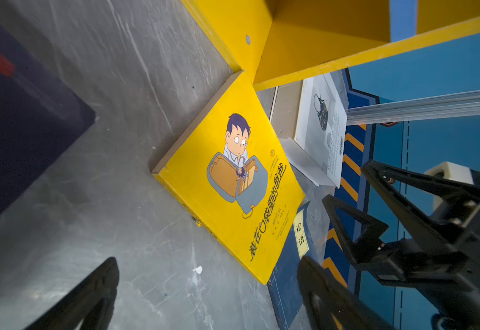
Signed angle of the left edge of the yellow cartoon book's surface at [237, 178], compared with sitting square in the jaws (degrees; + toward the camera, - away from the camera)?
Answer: 39
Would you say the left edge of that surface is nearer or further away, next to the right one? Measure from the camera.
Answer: Nearer.
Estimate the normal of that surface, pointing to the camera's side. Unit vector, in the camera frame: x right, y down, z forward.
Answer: (0.76, 0.04, -0.65)
